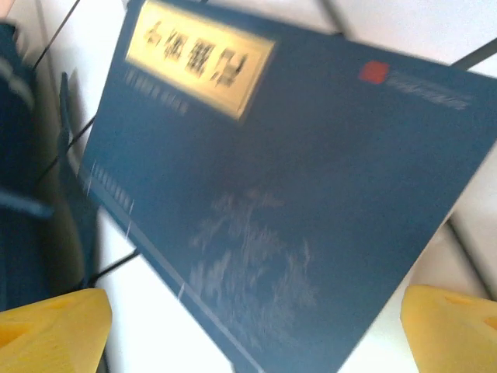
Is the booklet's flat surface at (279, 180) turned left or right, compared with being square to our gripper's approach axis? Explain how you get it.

Normal (right, down, forward): [-0.57, -0.05, -0.82]
Fingers: [0.00, -0.44, 0.90]
Result: Left

